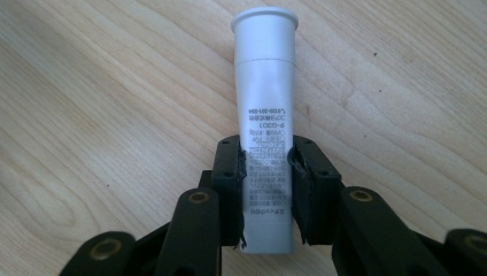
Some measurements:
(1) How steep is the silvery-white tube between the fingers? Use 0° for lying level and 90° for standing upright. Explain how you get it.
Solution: Ends: upper (263, 7); lower (271, 253)
Axis, lower to upper (right, down, forward): (-0.04, -0.99, -0.13)
Up: (0.01, -0.05, -1.00)
Result: 10 degrees.
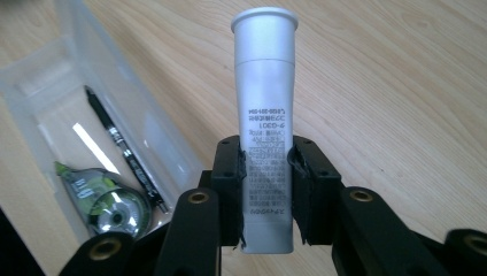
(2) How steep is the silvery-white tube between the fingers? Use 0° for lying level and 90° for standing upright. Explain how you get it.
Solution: Ends: lower (267, 253); upper (265, 7)
Axis, upper to lower (right, down, forward): (0.01, 1.00, -0.01)
Up: (-0.01, -0.29, -0.96)
Result: 16 degrees.
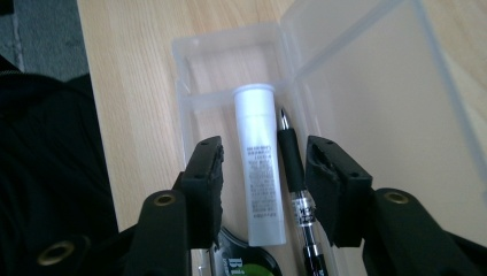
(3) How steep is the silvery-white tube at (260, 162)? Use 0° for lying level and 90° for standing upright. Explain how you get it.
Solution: Ends: upper (254, 84); lower (266, 245)
Axis, lower to upper (right, down, forward): (-0.06, -0.99, 0.15)
Up: (-0.05, -0.22, -0.97)
Result: 4 degrees.
